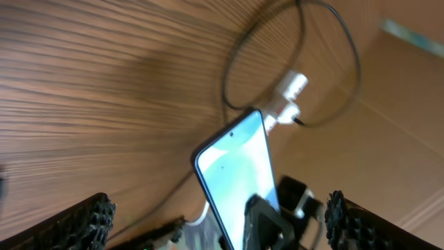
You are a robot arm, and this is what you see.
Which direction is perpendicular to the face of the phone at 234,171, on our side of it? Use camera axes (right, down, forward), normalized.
[0.64, 0.27, -0.72]
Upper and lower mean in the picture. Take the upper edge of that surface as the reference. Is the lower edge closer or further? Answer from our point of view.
further
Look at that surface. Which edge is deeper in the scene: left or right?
right
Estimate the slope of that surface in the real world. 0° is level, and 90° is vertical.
26°
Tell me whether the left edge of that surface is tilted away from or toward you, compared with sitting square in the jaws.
toward
